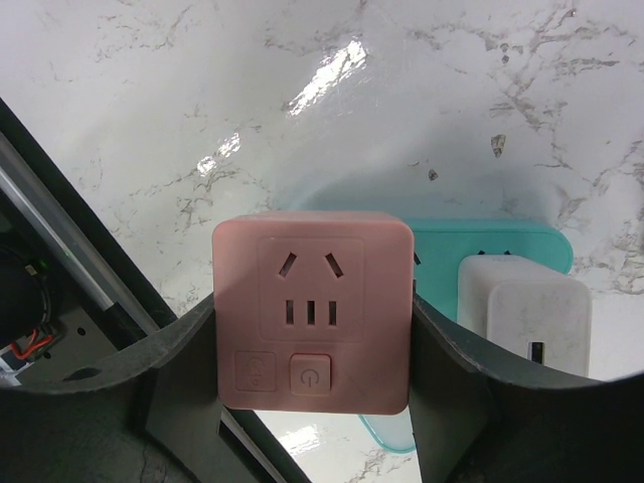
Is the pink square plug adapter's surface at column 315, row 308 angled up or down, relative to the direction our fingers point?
Up.
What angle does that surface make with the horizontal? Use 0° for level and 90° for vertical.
16°.
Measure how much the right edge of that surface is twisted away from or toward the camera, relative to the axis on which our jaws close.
2° toward.
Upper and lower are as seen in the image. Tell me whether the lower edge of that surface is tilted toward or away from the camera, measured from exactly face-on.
Away.
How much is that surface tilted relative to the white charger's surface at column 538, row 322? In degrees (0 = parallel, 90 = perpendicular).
14°.
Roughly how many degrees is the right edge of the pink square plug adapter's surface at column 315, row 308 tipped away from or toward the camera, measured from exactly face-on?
3° toward.
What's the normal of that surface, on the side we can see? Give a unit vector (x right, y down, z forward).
x=-0.03, y=0.08, z=-1.00
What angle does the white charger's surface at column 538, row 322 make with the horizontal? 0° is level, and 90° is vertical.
7°.
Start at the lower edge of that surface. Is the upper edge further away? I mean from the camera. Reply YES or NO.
NO
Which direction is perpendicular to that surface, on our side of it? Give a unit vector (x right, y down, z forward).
x=-0.23, y=0.21, z=-0.95
